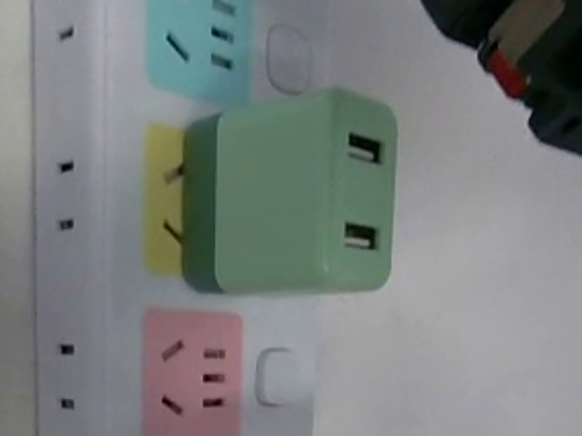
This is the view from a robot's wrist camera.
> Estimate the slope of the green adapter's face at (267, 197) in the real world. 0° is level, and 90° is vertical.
86 deg
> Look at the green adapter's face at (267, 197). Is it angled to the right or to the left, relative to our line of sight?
to the left
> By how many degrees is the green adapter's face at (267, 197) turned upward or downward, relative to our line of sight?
upward by 10 deg
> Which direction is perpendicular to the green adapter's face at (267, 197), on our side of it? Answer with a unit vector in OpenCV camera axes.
[-0.61, -0.13, -0.78]
